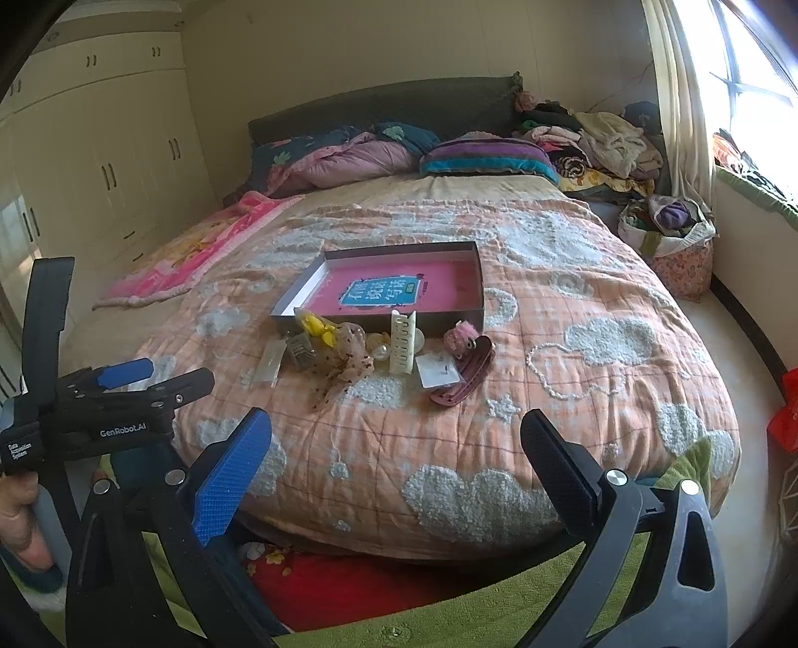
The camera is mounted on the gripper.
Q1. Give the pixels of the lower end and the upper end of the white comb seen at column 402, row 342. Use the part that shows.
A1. column 400, row 374 and column 405, row 310

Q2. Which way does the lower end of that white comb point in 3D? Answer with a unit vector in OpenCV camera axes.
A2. (-0.07, 0.99, 0.13)

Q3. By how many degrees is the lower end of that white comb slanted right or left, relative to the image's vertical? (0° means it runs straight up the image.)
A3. left by 4°

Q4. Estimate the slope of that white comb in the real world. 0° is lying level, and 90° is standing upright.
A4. 55°

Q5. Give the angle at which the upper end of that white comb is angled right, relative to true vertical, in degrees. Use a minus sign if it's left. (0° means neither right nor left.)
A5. 18

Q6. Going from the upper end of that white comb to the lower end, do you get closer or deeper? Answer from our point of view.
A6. deeper

